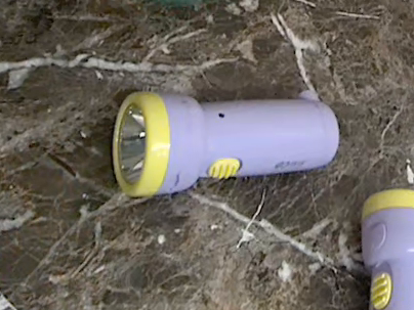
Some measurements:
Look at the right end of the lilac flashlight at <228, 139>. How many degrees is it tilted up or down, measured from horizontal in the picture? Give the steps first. Ends: right <338, 128>; left <113, 150>
Result: up by 5°
